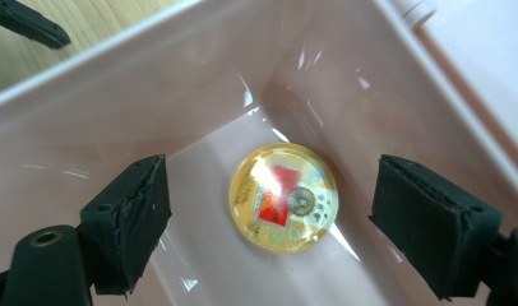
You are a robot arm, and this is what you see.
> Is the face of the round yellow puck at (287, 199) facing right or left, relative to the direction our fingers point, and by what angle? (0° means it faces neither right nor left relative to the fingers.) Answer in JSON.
{"direction": "left", "degrees": 3}
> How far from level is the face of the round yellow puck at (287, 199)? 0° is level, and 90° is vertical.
2 degrees.
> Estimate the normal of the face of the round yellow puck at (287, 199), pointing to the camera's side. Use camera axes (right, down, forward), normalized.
[0.01, -0.13, -0.99]
